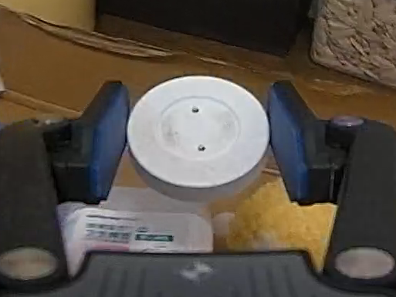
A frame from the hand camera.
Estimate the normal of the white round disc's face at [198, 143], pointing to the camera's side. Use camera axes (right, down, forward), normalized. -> [0.03, -0.43, -0.90]
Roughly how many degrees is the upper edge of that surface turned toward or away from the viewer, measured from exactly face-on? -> away from the viewer by 26 degrees
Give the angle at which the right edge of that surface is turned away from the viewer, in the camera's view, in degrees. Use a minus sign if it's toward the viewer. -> 2
